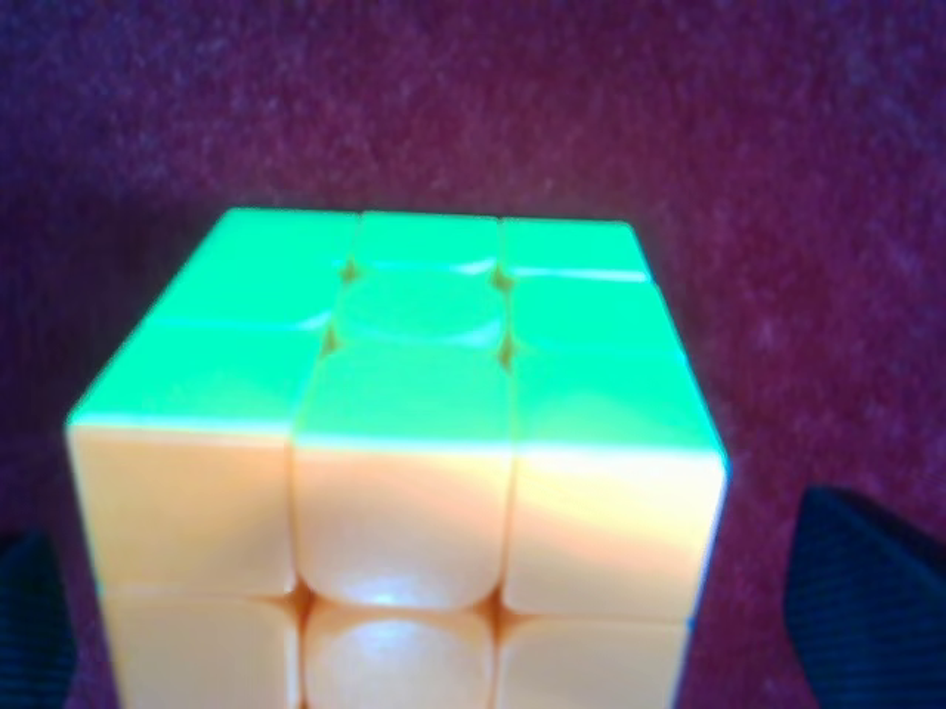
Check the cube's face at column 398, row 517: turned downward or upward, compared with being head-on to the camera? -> downward
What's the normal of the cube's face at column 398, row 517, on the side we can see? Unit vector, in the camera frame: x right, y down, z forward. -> (-0.01, 0.48, -0.88)
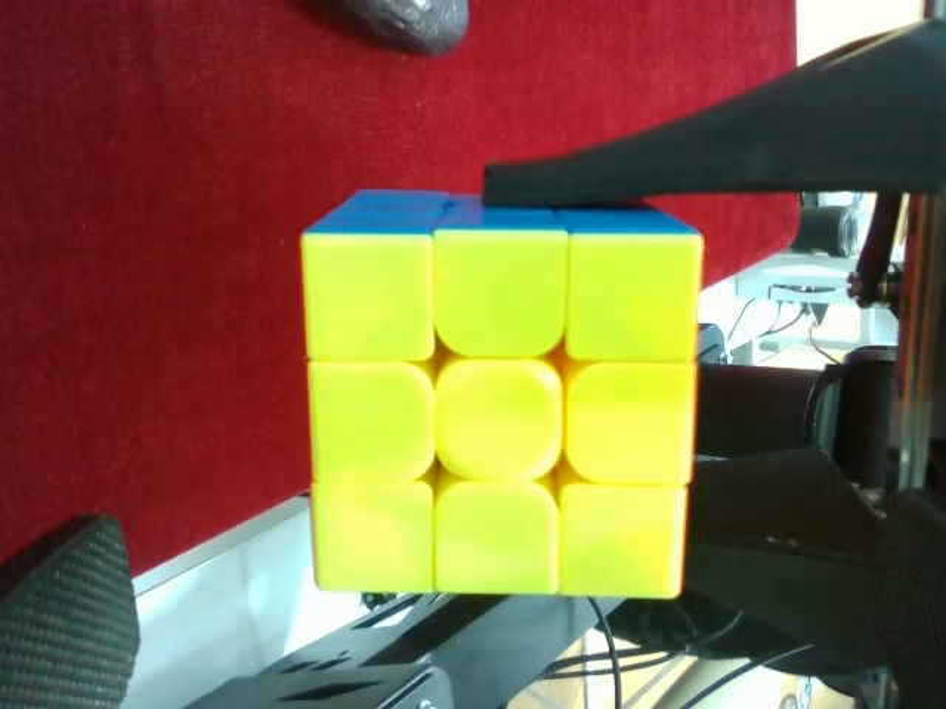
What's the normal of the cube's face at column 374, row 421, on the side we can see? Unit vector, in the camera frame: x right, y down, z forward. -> (0.00, 0.31, -0.95)
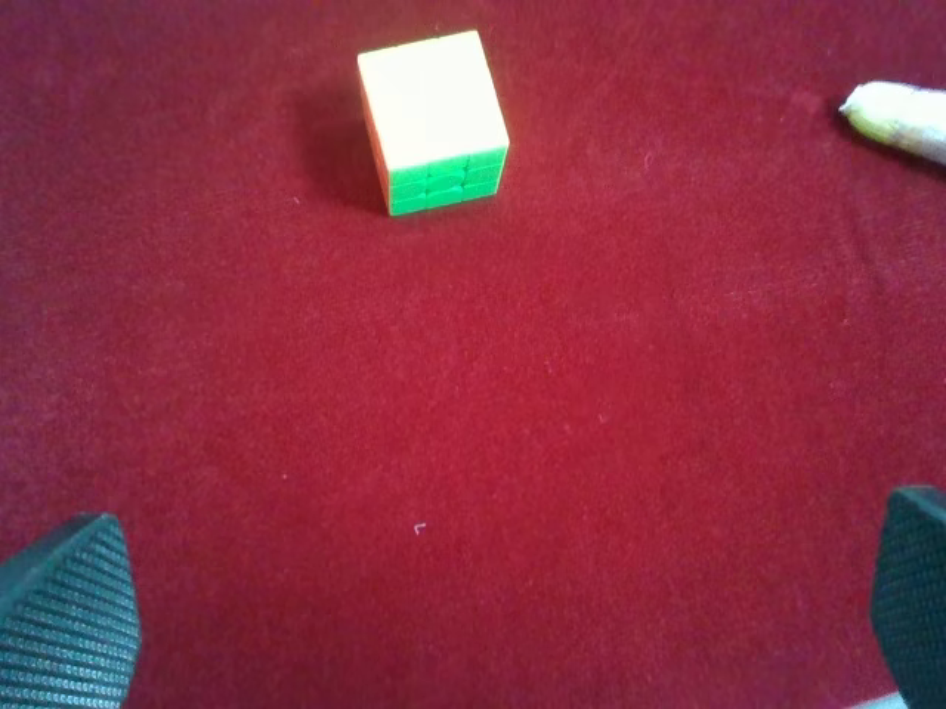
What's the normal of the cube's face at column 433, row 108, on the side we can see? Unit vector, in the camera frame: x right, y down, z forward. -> (0.09, -0.21, -0.97)
